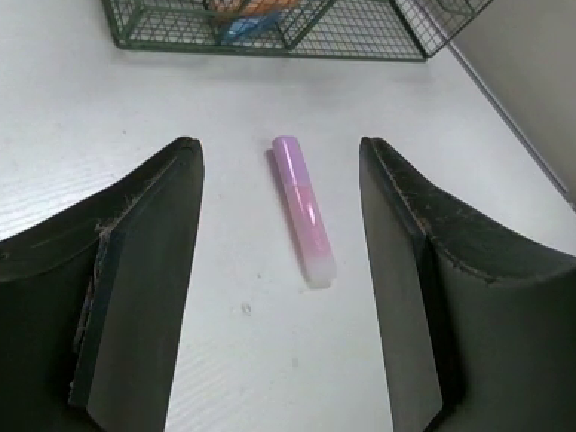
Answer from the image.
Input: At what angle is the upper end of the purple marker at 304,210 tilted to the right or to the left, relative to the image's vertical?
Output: 15° left.
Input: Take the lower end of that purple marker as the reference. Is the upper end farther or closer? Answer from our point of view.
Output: Farther.
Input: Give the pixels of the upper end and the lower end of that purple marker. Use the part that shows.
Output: 284,136 and 324,287
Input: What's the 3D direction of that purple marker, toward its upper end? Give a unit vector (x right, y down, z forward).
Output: x=-0.24, y=-0.93, z=0.29
